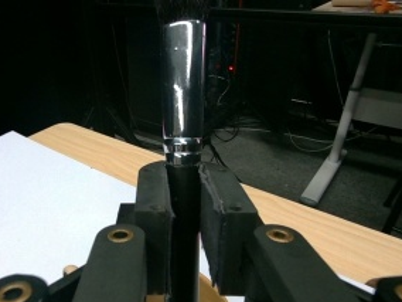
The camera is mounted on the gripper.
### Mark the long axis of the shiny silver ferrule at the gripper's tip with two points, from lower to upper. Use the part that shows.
<182, 165> and <184, 21>

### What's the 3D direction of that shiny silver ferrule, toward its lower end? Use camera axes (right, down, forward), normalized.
x=-0.02, y=0.98, z=0.19

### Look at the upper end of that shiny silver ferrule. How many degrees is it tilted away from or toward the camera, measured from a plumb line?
20° away from the camera.

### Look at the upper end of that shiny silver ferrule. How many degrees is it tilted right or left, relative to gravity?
2° left.

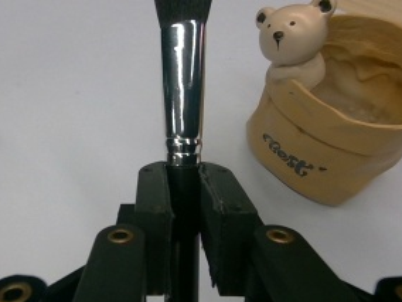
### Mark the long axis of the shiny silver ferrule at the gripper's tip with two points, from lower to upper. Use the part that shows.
<185, 165> and <180, 20>

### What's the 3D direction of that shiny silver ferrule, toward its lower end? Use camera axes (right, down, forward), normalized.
x=0.03, y=1.00, z=0.08

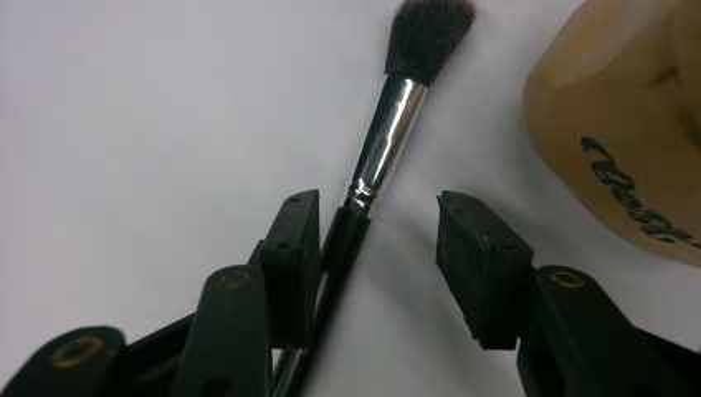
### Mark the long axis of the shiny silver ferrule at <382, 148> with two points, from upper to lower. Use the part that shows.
<409, 79> and <356, 214>

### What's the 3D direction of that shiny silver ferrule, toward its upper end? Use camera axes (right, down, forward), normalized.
x=0.36, y=-0.93, z=0.01

